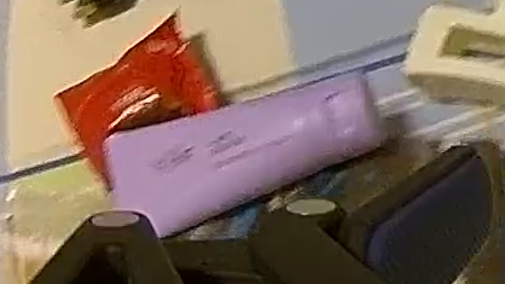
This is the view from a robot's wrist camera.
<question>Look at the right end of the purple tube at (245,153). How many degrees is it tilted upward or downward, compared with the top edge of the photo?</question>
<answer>19° upward</answer>
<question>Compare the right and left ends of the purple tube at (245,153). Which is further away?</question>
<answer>The left end</answer>
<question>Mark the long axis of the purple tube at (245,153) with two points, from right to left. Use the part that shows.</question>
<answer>(378,107) and (113,198)</answer>
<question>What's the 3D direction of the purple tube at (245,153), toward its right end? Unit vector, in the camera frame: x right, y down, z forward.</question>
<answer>[0.89, -0.31, -0.34]</answer>
